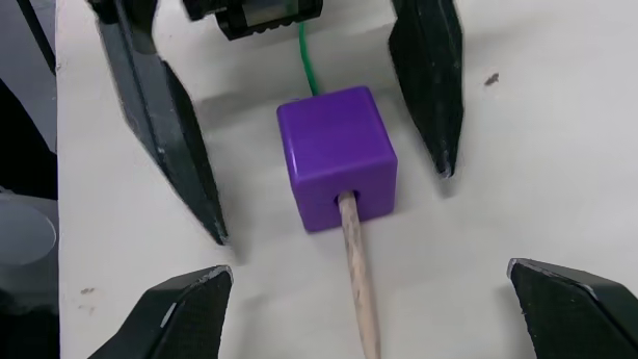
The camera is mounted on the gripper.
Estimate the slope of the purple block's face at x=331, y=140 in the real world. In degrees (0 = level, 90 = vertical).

1 degree

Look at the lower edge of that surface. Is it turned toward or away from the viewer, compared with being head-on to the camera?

toward

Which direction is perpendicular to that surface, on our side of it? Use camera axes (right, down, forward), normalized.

x=-0.11, y=-0.57, z=-0.81

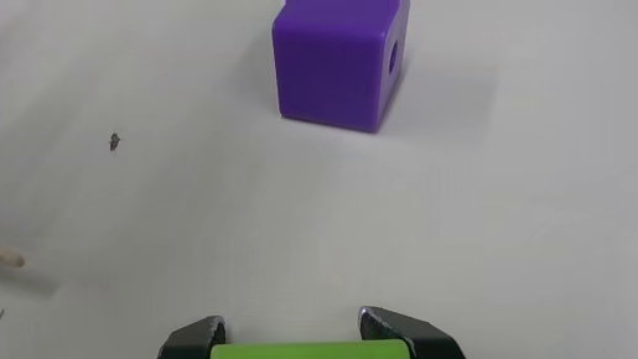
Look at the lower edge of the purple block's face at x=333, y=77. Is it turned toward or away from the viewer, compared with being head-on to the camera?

away

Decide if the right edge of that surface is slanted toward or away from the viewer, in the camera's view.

toward

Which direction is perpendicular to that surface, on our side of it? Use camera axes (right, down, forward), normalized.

x=-0.31, y=0.66, z=-0.68

